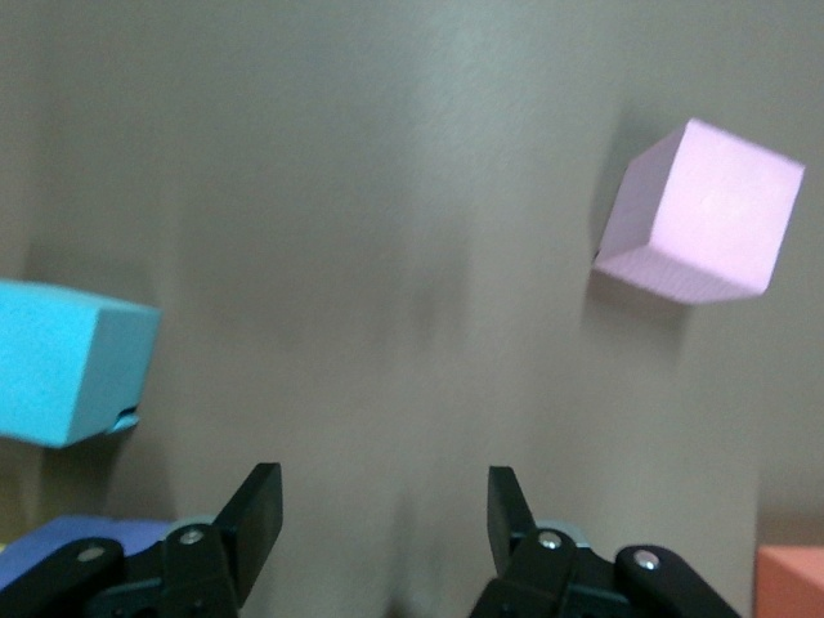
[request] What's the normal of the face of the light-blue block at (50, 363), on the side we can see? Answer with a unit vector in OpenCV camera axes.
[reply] (0.08, -0.02, -1.00)
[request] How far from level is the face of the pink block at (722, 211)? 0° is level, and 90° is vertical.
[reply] 1 degree
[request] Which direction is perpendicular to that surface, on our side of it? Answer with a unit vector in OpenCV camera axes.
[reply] (0.06, -0.06, -1.00)
